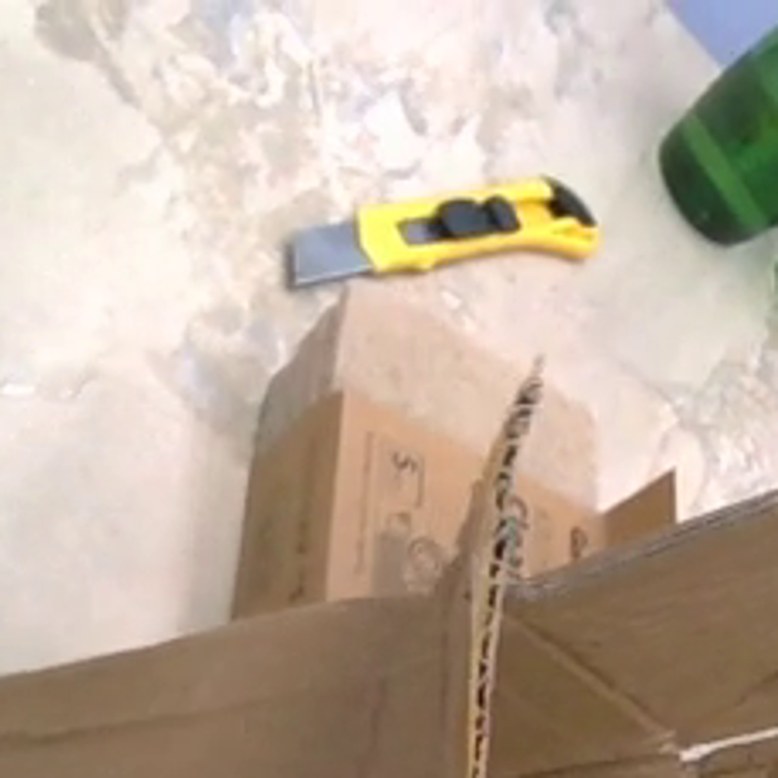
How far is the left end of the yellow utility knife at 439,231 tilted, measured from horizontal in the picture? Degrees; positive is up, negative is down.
-10

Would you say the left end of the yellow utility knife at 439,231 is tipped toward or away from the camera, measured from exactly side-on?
Toward

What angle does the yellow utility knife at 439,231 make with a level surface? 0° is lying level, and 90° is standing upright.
1°

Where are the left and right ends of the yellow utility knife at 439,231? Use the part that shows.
285,259 and 594,204

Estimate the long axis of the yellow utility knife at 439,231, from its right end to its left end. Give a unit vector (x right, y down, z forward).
x=-0.70, y=0.20, z=-0.68

